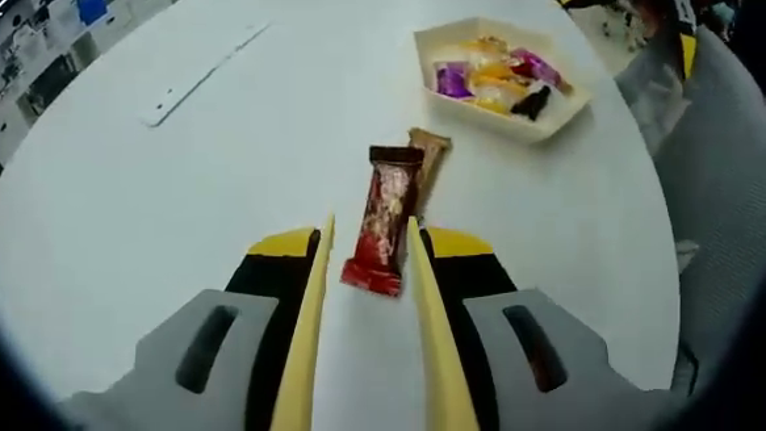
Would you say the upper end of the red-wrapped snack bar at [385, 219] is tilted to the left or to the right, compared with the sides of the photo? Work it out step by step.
Ends: upper [401, 145]; lower [368, 291]
Result: right
